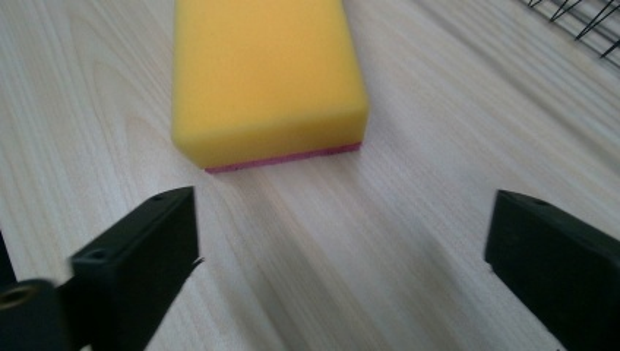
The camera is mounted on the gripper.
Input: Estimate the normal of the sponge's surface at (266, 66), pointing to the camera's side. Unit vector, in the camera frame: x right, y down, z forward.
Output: (-0.06, -0.33, -0.94)
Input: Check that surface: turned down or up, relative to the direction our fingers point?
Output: Up
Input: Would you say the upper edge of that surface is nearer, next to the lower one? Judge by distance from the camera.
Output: No
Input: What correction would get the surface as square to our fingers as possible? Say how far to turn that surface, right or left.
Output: Turn it right by 5°
